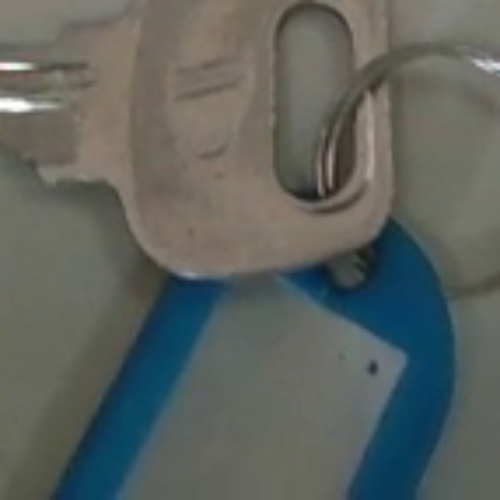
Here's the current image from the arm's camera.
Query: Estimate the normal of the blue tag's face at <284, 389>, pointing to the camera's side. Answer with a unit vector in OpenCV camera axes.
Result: (-0.03, -0.04, -1.00)
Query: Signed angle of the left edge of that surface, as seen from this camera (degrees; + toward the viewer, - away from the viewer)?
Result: -1
